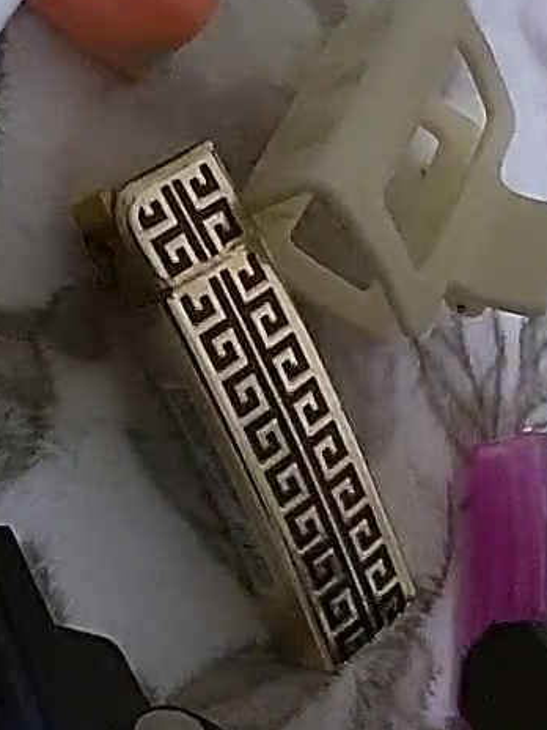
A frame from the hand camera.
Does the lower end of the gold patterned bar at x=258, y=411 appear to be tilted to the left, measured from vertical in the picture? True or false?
false
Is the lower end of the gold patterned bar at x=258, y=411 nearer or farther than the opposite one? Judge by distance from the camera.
farther
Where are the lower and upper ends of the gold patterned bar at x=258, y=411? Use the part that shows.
x=351, y=662 and x=145, y=167
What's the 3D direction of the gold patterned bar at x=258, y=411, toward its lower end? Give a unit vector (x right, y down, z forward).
[0.40, 0.89, 0.21]
